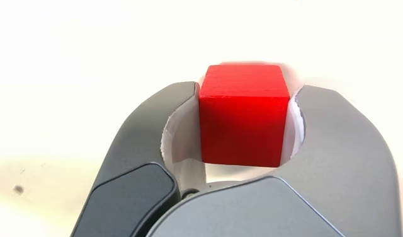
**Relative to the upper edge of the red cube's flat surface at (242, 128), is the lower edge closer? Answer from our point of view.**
No.

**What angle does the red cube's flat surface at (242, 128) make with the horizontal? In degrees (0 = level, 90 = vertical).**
3°.

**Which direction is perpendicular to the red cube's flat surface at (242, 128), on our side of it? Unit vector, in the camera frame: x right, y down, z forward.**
[-0.14, 0.51, -0.85]

